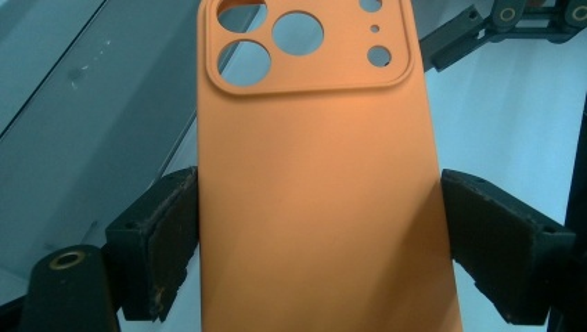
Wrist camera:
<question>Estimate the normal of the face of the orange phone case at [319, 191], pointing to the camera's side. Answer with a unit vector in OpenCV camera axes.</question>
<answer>x=0.01, y=-0.13, z=-0.99</answer>
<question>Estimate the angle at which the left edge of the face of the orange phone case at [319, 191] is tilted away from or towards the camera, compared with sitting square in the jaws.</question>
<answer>Towards by 1°.</answer>
